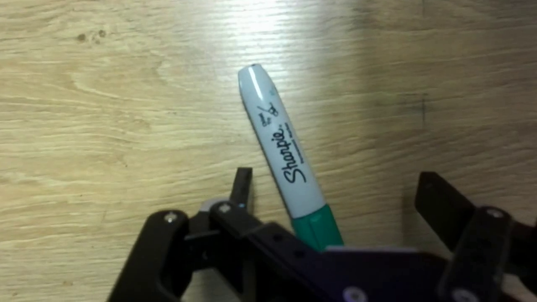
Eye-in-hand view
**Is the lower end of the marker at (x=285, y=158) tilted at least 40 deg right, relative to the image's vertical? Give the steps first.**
Ends: lower (x=323, y=252); upper (x=248, y=66)
Result: no

